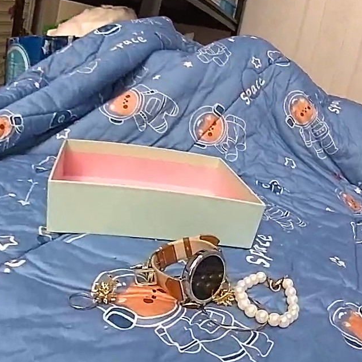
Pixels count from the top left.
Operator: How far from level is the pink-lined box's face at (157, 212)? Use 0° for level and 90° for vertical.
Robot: 90 degrees
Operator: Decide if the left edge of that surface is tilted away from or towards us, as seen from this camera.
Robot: towards us
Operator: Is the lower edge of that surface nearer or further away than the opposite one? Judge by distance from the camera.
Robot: further away
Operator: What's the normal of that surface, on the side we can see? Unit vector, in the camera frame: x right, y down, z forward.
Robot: x=0.20, y=0.34, z=-0.92
